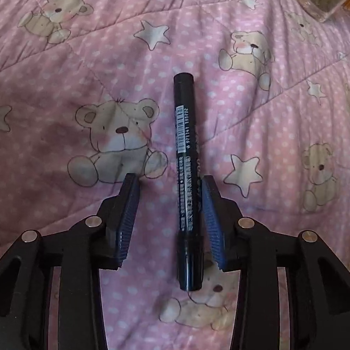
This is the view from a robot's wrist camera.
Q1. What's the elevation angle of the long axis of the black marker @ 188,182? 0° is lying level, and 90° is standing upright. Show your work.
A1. Ends: upper 182,72; lower 191,291
Axis, lower to upper (right, down, forward): x=-0.03, y=-0.99, z=0.10
Up: x=0.24, y=-0.11, z=-0.97
Result: 0°

